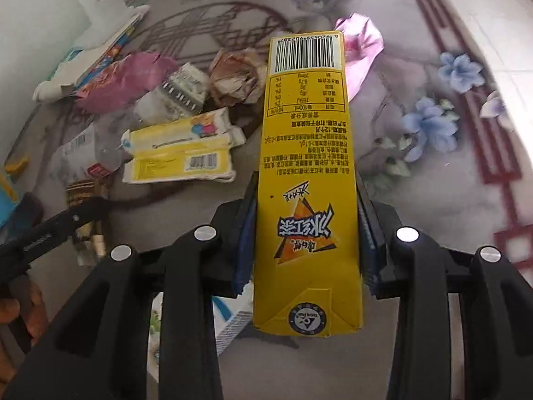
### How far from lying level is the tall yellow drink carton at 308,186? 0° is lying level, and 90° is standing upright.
16 deg

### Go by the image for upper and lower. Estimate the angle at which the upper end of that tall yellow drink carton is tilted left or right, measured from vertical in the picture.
2 deg left

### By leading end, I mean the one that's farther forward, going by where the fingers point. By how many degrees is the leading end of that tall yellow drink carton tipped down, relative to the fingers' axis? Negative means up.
-50

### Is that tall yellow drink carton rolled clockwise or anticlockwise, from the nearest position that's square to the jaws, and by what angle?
3 deg anticlockwise

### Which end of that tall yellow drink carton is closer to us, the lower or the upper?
lower

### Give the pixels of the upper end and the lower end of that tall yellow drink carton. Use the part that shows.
302,31 and 313,338

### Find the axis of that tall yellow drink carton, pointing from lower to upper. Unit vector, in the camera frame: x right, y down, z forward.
[0.01, -0.99, 0.14]

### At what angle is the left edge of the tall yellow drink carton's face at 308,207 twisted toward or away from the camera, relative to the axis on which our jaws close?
6 deg away

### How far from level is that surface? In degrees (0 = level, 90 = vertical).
17 deg

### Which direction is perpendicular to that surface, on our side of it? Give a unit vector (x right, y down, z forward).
[-0.23, -0.12, -0.97]

